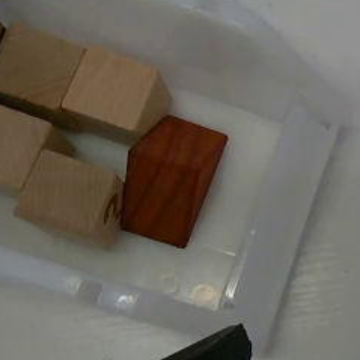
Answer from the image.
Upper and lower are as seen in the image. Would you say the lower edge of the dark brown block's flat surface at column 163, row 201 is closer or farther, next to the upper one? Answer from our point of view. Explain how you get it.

Normal (right, down, forward): (-0.29, 0.40, -0.87)
Result: farther

